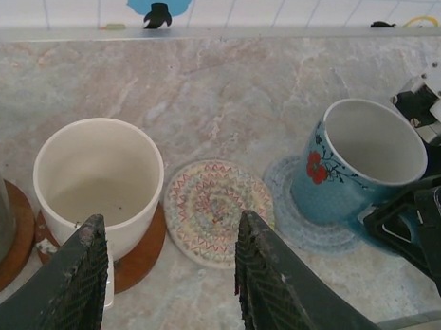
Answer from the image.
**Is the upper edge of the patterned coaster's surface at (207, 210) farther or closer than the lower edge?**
farther

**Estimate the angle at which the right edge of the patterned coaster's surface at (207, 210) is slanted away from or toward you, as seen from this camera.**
13° away from me

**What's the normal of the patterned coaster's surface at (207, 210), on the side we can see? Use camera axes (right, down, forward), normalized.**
(0.23, -0.52, -0.82)

